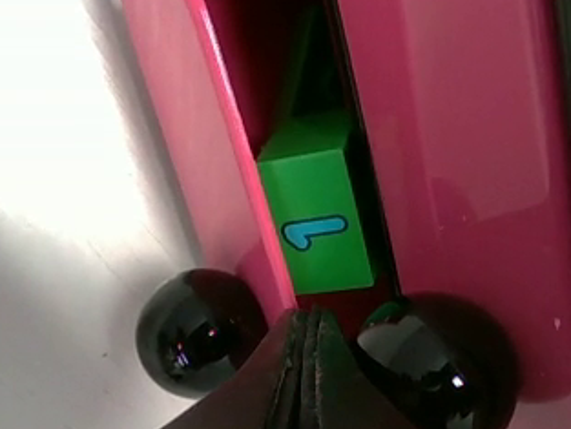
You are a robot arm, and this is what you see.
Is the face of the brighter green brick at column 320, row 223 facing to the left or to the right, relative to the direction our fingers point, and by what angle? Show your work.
Normal (right, down, forward): x=-0.26, y=0.46, z=-0.85
Fingers: x=0.05, y=-0.75, z=0.66
Result: left by 12°
